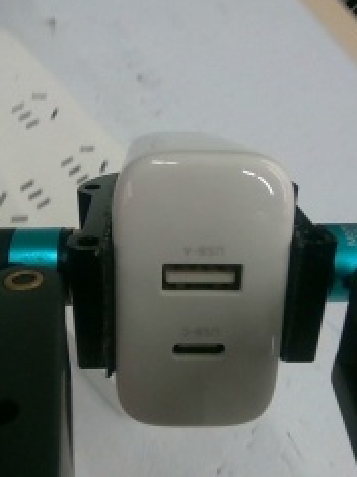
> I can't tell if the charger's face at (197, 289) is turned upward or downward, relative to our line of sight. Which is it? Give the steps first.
Normal (right, down, forward): (0.06, 0.24, -0.97)
Result: downward
